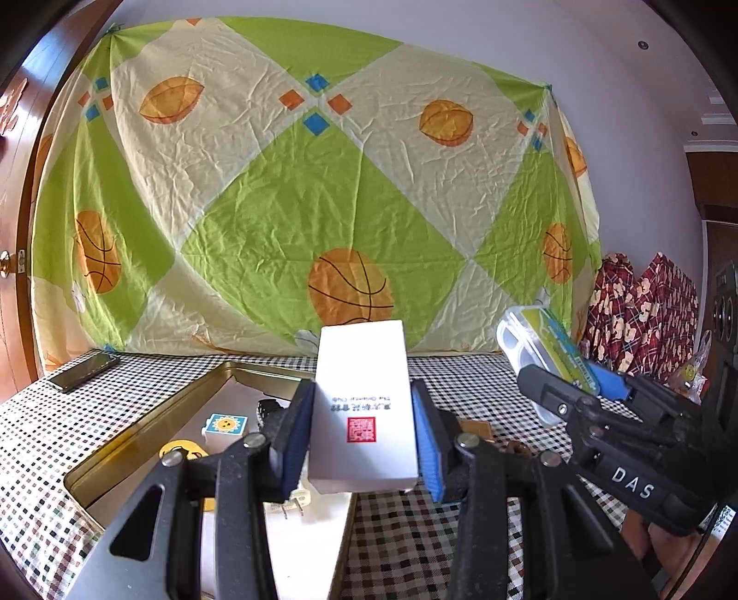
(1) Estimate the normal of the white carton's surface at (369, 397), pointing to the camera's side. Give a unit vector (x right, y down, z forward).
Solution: x=-0.08, y=-0.72, z=-0.69
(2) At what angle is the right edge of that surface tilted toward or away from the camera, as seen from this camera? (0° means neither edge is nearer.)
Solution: 5 degrees toward the camera.
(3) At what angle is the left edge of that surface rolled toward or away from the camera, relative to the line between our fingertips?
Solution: 6 degrees away from the camera.
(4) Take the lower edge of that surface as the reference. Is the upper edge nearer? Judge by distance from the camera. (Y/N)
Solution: N
